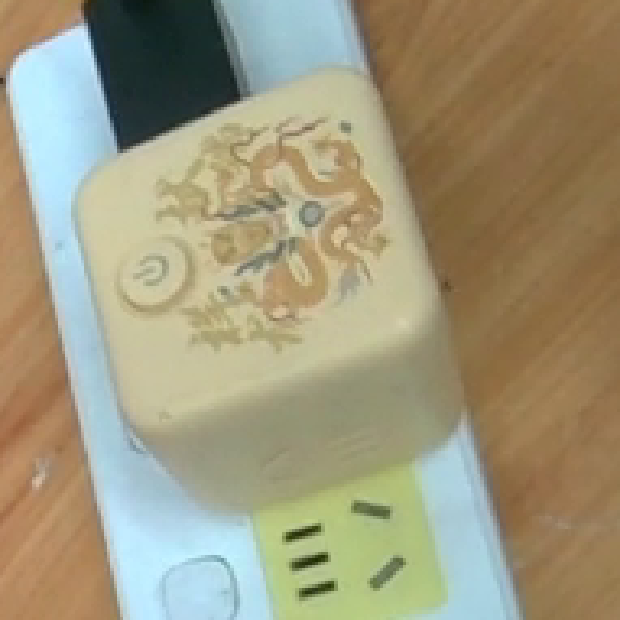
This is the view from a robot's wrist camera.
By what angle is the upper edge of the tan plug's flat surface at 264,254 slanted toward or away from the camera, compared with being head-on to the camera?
away from the camera by 26 deg
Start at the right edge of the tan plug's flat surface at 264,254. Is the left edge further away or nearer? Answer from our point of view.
further away
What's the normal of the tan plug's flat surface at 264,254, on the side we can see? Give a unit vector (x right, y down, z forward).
x=-0.17, y=-0.39, z=-0.90
